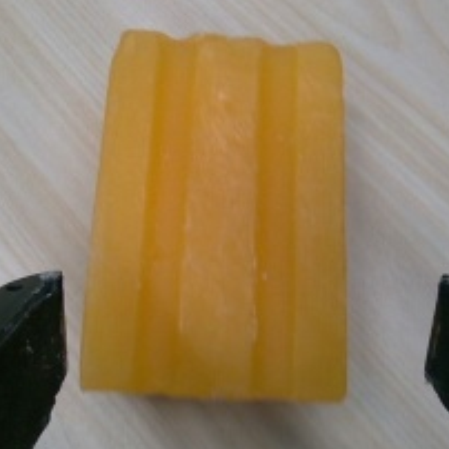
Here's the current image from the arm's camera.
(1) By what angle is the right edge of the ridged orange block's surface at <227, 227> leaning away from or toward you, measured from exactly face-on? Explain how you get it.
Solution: Normal (right, down, forward): (0.07, -0.28, -0.96)
Result: 5° away from me
